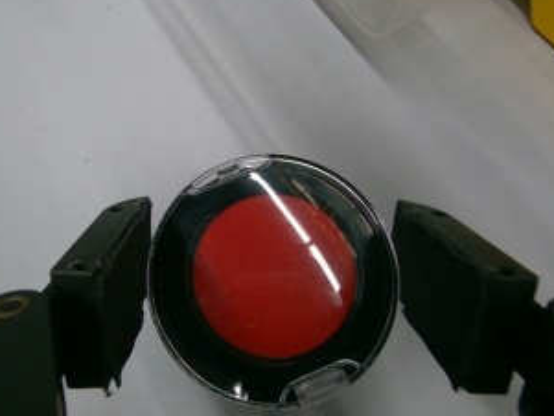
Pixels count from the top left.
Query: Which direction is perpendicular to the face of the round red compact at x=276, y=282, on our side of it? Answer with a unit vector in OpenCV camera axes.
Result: (0.09, -0.25, -0.96)
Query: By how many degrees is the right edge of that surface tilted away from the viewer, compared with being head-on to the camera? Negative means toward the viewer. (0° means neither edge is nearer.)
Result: 5
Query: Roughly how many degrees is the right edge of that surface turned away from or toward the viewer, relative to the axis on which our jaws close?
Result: 2 deg toward
